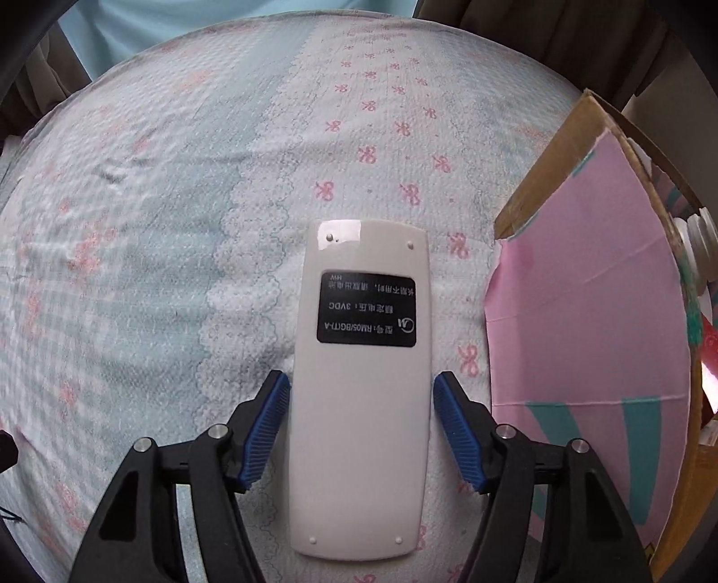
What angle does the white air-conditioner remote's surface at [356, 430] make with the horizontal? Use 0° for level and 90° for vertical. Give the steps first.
Normal (right, down, forward): (0.06, -0.44, -0.90)
Up: (0.07, -0.33, -0.94)
Result: 7°

